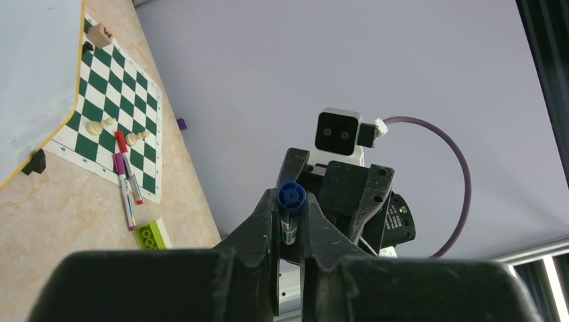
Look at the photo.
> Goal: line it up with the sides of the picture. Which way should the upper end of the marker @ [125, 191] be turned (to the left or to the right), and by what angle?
turn it right by 11°
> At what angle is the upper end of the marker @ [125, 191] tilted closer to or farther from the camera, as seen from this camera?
farther by 11°
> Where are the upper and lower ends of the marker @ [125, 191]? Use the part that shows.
[117, 153] and [132, 230]
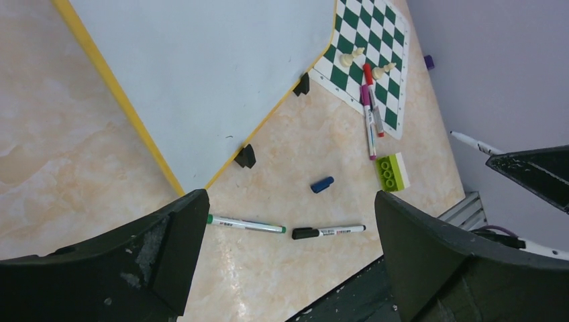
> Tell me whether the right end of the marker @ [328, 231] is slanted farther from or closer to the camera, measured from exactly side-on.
farther
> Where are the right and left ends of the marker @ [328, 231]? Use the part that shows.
[365, 228] and [292, 234]
